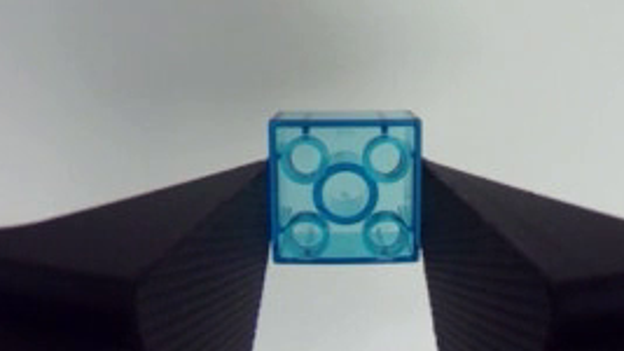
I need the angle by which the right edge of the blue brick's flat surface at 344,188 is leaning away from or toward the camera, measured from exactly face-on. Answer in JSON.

{"direction": "none", "degrees": 0}

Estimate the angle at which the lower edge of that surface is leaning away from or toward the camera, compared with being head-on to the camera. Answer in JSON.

{"direction": "away", "degrees": 10}

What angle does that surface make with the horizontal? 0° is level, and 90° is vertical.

17°

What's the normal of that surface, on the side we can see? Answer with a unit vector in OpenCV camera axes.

[-0.06, 0.14, -0.99]

